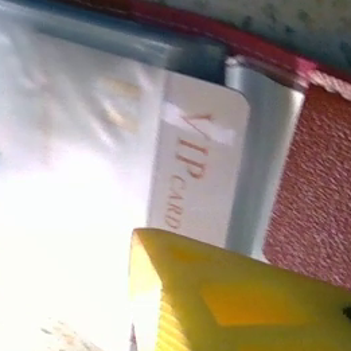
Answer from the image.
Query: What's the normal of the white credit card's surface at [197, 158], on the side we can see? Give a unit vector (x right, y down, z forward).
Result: x=-0.48, y=0.44, z=-0.76
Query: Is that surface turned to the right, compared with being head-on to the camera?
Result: No
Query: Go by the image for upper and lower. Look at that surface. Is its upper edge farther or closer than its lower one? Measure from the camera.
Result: Closer
